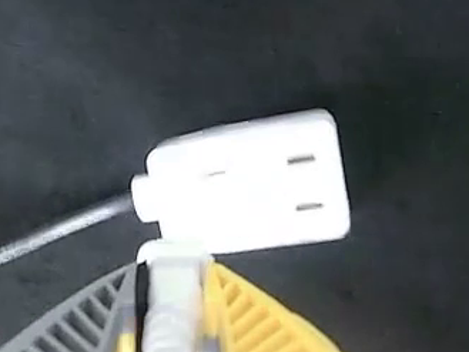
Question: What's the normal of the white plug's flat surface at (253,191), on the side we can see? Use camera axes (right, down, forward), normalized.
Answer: (-0.17, 0.27, -0.95)

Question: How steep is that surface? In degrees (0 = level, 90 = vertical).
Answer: 7°.

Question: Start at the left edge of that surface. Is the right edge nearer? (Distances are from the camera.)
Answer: Yes.

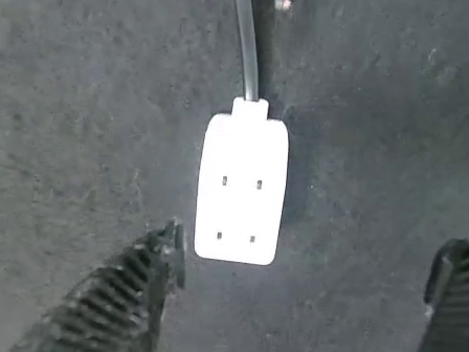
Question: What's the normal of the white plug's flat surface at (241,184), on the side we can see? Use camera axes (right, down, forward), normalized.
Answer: (-0.05, 0.40, -0.92)

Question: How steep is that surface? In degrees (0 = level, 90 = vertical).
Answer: 5°.

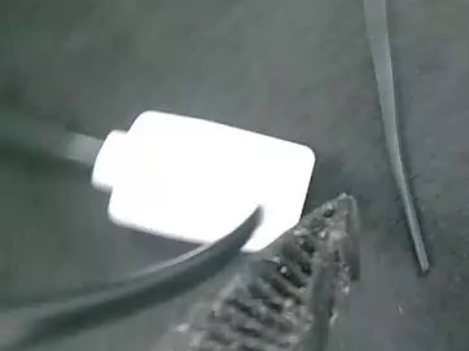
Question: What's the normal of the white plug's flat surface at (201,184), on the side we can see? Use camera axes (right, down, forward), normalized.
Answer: (-0.09, 0.02, -1.00)

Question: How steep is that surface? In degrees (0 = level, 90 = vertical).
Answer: 2°.

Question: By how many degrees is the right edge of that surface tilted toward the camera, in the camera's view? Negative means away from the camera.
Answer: 8

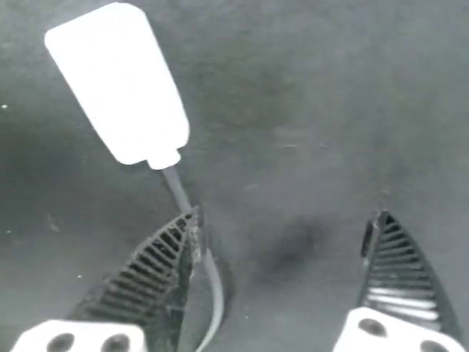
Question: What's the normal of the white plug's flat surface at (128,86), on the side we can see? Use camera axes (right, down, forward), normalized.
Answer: (0.08, 0.42, -0.90)

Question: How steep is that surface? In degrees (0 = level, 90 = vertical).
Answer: 2°.

